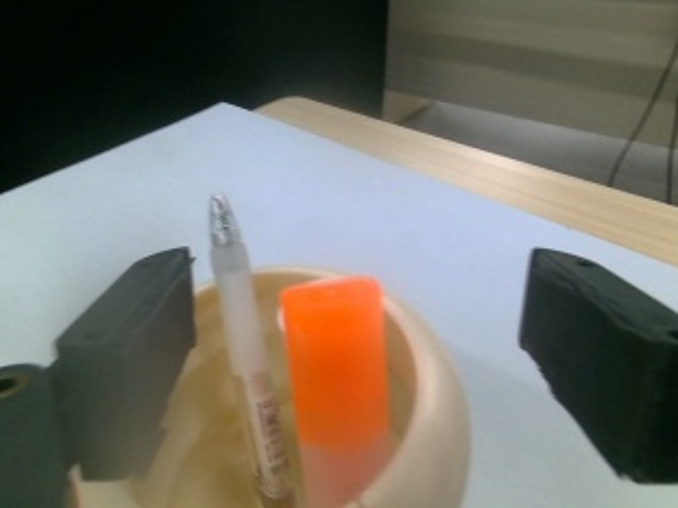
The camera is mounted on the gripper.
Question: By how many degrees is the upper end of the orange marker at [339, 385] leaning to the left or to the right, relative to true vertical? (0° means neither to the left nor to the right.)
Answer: 1° to the right

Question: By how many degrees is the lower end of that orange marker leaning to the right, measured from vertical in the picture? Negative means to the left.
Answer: 5

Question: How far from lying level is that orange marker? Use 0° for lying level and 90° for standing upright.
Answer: 67°

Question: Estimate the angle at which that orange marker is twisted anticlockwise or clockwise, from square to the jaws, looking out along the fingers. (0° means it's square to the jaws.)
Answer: 6° anticlockwise

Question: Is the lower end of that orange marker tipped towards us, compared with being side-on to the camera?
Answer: no

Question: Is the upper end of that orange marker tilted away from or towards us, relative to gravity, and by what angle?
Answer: 23° away from us

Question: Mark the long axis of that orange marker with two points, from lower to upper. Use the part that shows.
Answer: [349, 505] and [330, 280]

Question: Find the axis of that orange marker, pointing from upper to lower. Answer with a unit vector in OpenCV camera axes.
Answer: (0.08, 0.96, 0.27)

